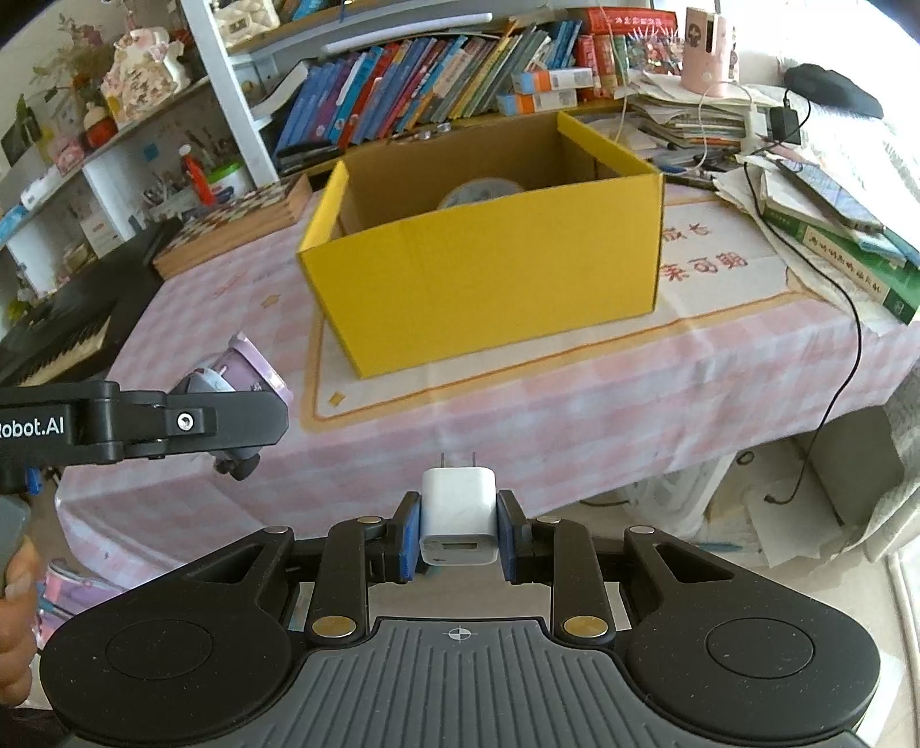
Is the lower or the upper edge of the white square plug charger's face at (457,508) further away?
upper
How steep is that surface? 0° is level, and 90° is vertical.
11°
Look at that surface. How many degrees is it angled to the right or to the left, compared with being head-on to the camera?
left by 2°
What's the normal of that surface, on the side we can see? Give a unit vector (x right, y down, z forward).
(-0.02, -0.71, -0.70)
